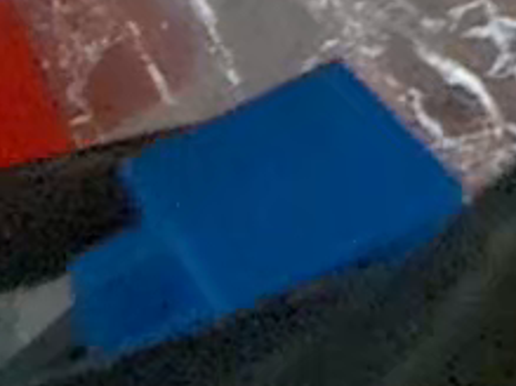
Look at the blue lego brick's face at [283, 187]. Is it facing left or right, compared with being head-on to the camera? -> Left.
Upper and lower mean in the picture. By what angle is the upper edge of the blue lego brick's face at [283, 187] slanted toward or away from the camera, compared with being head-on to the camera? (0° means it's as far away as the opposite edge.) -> 56° away.
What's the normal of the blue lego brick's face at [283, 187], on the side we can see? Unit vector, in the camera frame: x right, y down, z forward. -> (-0.24, -0.81, -0.54)
